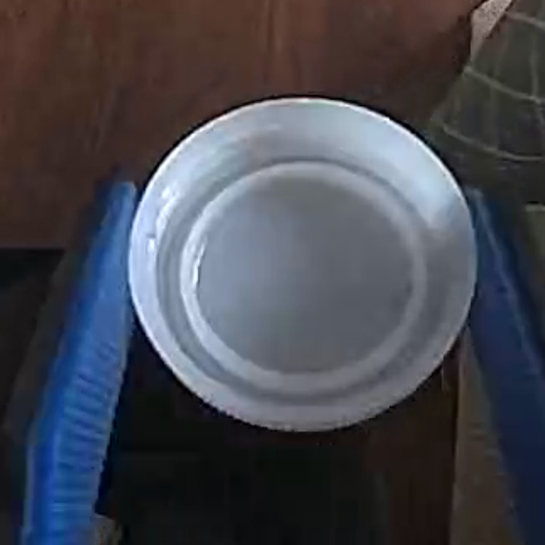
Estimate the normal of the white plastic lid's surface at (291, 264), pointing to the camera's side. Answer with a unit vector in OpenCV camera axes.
x=-0.04, y=-0.19, z=-0.98
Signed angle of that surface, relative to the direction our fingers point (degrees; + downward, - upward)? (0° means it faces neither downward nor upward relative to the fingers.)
-45
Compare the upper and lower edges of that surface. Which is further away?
Upper
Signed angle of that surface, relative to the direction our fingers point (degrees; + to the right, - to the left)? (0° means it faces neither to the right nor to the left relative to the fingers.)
-2
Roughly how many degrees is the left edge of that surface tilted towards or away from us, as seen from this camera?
1° away
